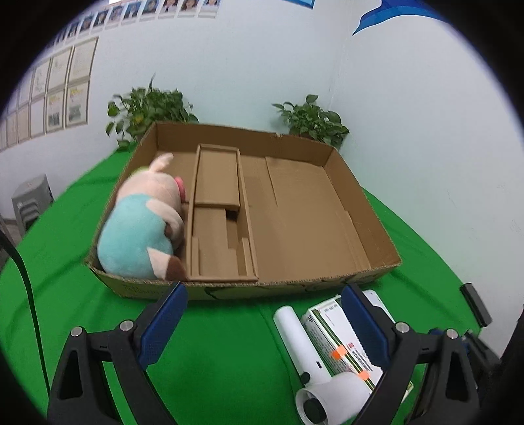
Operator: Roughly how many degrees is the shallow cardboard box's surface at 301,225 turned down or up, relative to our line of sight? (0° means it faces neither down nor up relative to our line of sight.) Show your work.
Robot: Normal (right, down, forward): x=0.26, y=-0.64, z=-0.72
Result: up by 41 deg
